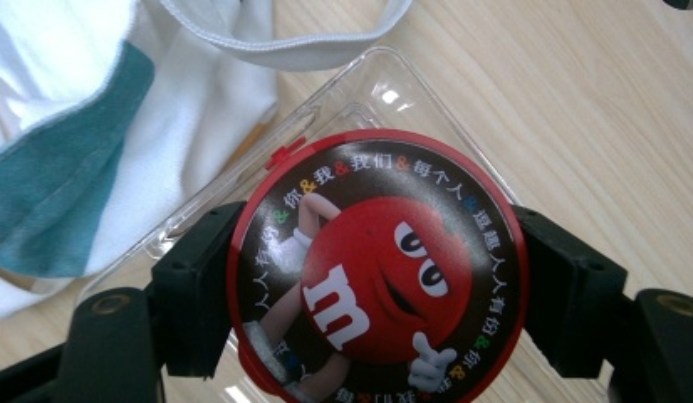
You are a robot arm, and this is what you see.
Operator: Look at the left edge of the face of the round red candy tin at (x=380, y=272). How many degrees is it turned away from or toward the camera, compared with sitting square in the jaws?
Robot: 0°
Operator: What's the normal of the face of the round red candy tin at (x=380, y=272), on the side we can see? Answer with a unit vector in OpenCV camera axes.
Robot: x=0.03, y=-0.02, z=-1.00
